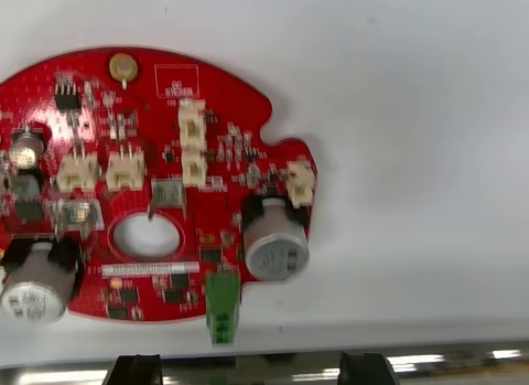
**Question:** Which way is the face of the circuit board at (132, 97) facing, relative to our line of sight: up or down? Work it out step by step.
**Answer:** Normal (right, down, forward): (0.12, 0.60, -0.79)
Result: down

